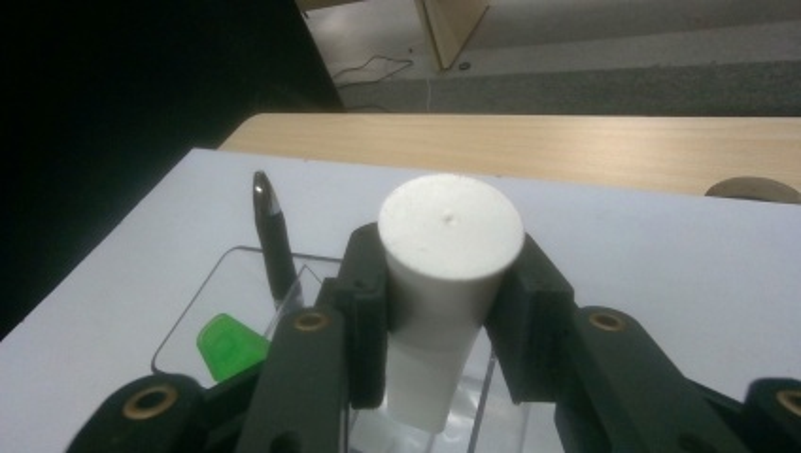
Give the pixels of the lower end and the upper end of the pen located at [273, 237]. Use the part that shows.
[287, 302] and [258, 170]
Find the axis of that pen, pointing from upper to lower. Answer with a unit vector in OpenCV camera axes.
(0.02, 0.86, 0.52)
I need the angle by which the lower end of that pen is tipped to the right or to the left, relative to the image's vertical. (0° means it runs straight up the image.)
12° right
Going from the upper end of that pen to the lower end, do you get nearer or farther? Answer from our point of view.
farther
